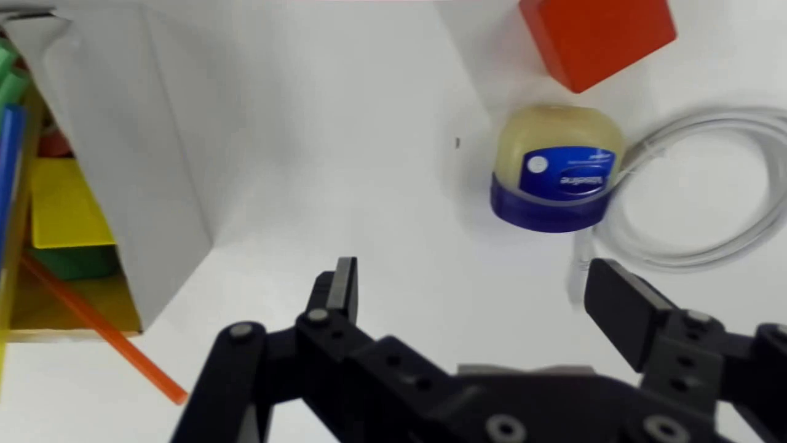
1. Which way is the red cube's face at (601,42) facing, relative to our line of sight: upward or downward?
Down
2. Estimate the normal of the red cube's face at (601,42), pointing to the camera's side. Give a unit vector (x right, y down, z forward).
[-0.04, 0.52, -0.86]
